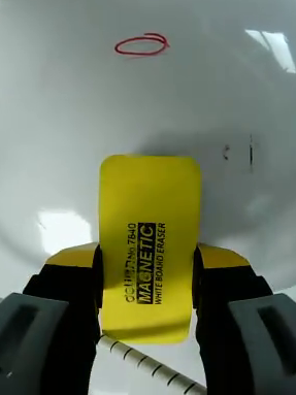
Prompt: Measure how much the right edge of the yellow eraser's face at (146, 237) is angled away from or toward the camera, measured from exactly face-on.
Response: 1 deg away from the camera

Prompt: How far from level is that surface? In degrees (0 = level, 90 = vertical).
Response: 9 deg

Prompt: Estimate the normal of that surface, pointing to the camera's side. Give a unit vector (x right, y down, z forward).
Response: x=0.02, y=-0.01, z=-1.00

